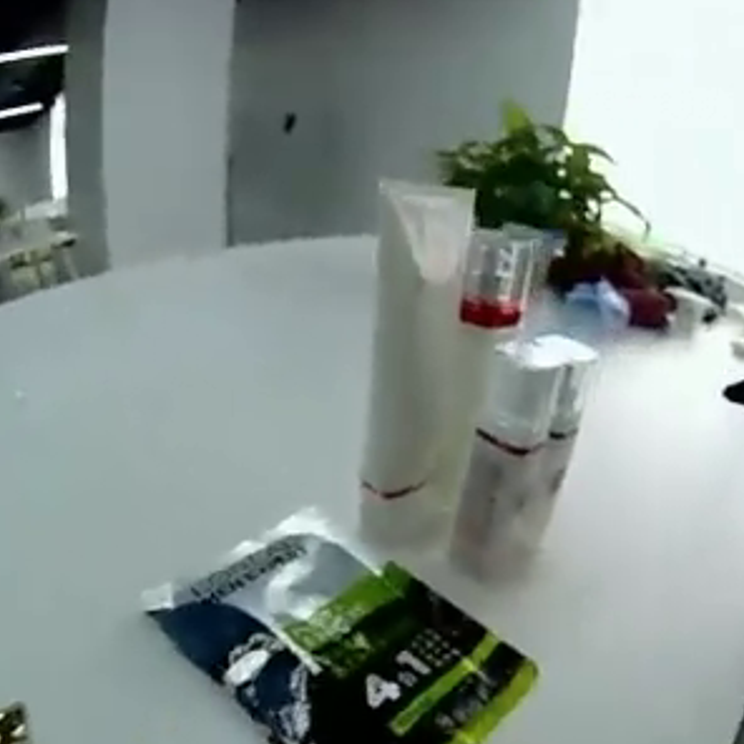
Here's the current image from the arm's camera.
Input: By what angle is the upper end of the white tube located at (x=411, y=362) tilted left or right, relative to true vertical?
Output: Left by 3 degrees
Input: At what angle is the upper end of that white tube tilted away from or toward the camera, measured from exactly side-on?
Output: Toward by 22 degrees
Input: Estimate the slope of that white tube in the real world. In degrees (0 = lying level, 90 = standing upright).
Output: 87 degrees
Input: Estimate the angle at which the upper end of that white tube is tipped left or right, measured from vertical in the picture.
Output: Right by 4 degrees
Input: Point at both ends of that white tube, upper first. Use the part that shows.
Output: (x=421, y=184) and (x=396, y=543)
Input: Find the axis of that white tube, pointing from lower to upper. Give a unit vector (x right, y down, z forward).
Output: [0.04, -0.93, -0.36]
